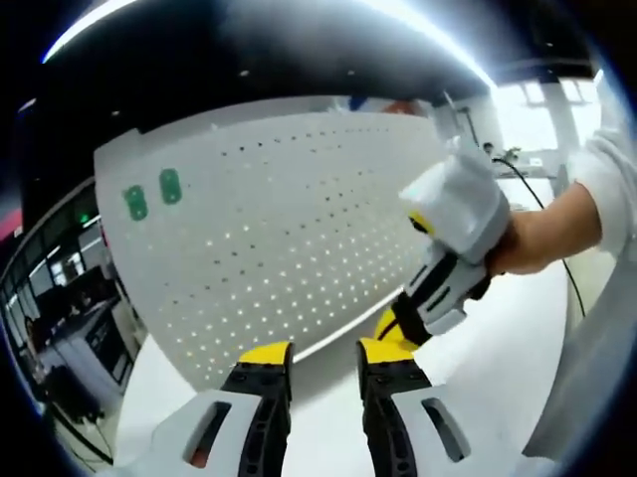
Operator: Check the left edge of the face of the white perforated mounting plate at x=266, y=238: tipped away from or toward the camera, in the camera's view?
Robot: toward
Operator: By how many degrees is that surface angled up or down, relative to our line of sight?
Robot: down by 4°
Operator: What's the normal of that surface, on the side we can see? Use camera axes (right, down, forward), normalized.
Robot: [0.48, 0.07, -0.87]
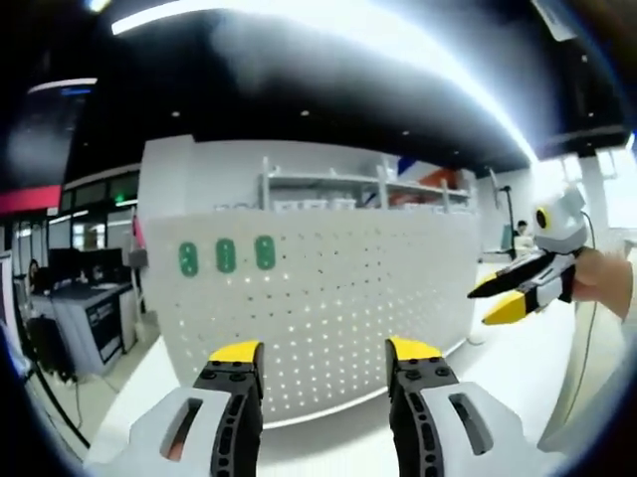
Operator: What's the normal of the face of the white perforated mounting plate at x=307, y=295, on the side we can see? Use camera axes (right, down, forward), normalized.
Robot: [0.36, -0.02, -0.93]
